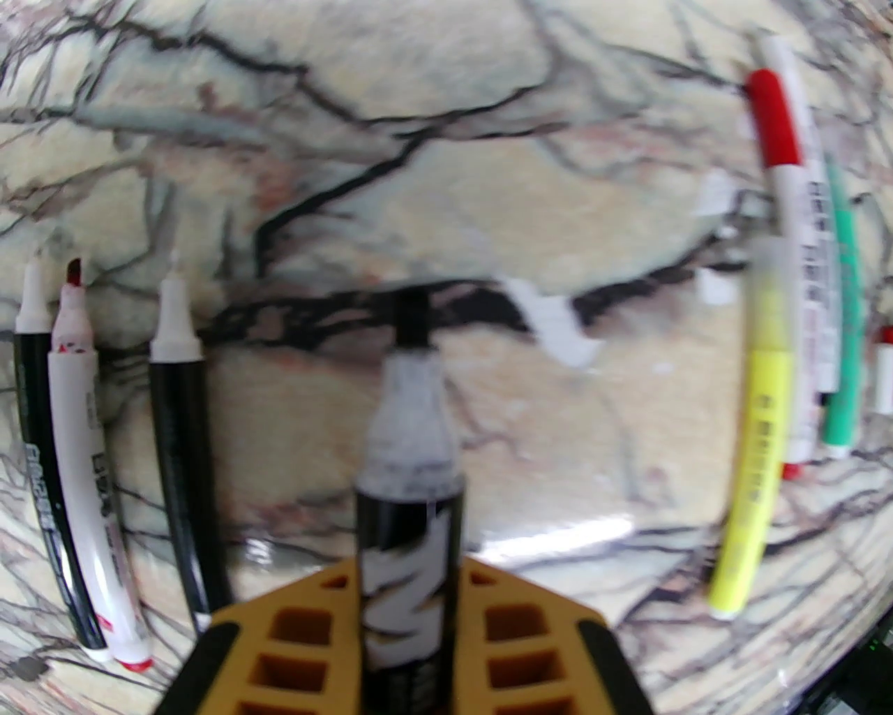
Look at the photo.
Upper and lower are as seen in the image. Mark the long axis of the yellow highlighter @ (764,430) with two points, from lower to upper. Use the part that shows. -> (722,619) and (763,236)
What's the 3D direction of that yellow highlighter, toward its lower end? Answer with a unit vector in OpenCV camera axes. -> [0.00, 1.00, 0.04]
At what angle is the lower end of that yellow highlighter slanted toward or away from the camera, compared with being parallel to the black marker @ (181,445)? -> toward by 1 deg
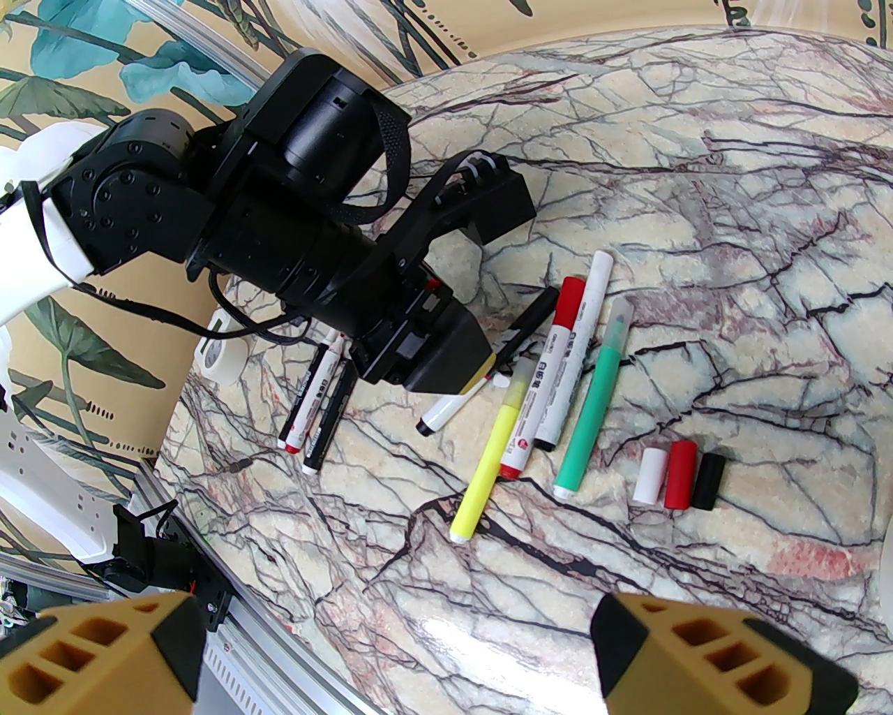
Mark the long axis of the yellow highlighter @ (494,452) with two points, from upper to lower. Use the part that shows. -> (527,359) and (456,543)
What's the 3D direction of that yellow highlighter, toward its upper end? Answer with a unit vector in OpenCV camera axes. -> [0.36, -0.91, 0.20]
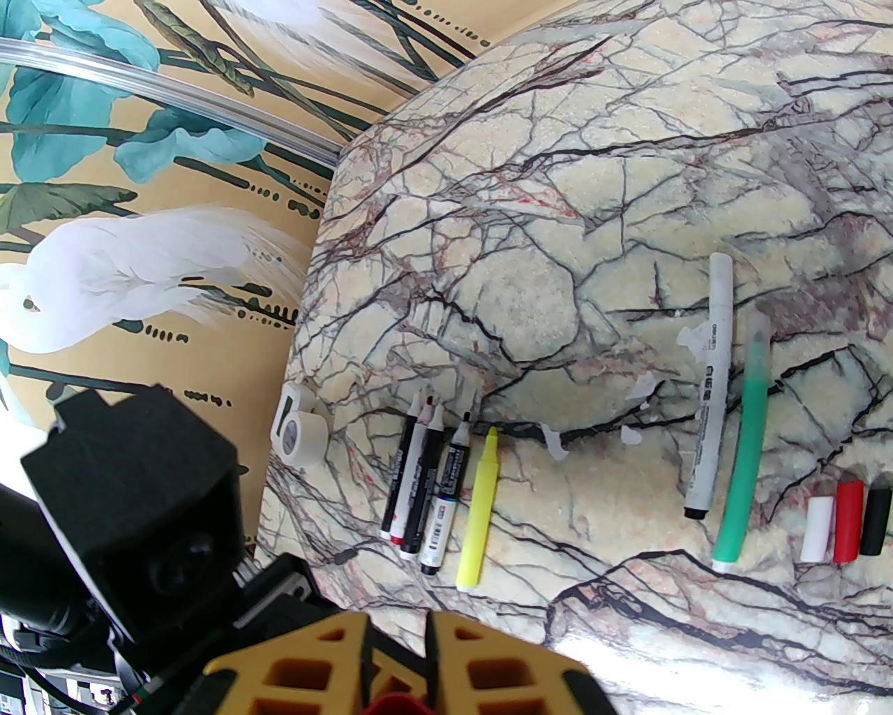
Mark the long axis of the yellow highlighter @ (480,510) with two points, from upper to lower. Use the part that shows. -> (495,427) and (464,591)
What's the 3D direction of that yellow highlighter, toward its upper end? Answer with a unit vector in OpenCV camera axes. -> [0.16, -0.97, 0.21]
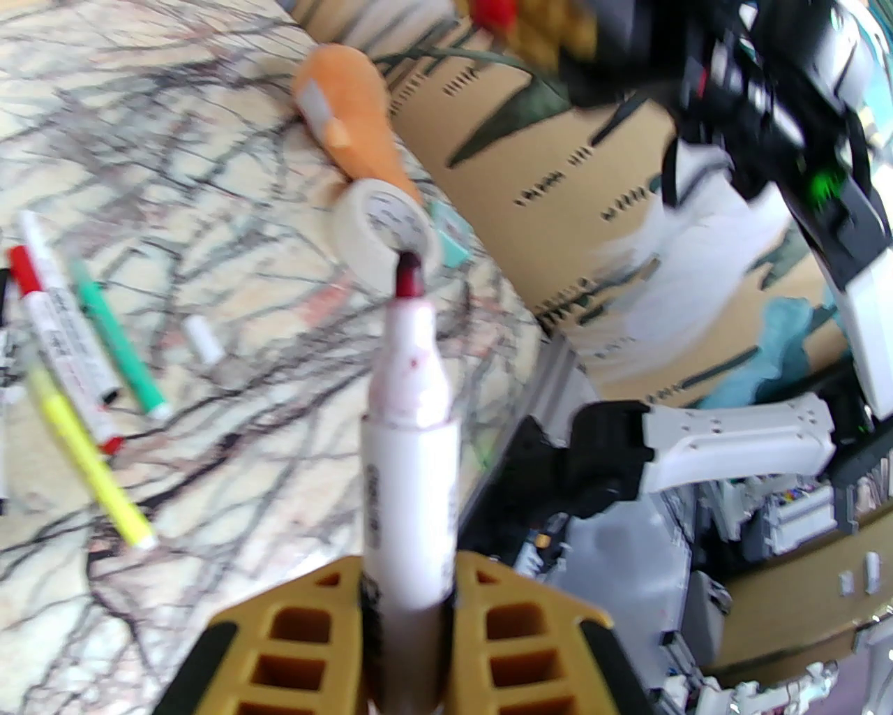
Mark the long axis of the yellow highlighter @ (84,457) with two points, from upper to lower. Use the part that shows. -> (31,358) and (150,549)
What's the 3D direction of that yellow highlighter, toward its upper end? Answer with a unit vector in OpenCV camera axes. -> [-0.59, -0.80, -0.13]
